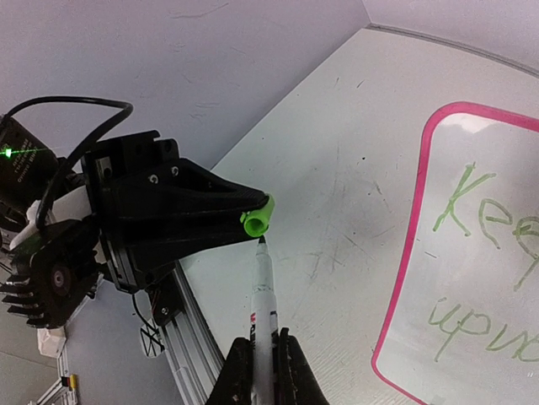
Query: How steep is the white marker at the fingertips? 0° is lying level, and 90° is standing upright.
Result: 22 deg
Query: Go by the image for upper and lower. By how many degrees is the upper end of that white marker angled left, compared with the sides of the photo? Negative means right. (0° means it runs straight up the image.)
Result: 1
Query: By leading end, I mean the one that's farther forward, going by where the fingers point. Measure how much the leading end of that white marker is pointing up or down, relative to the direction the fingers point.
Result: 3 deg up
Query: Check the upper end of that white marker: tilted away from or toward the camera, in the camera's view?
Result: away from the camera
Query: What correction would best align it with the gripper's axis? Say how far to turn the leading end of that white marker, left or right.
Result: 0 deg
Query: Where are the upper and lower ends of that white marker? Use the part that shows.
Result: (263, 237) and (265, 404)
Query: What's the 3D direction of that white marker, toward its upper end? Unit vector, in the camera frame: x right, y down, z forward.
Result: (-0.02, -0.49, 0.87)
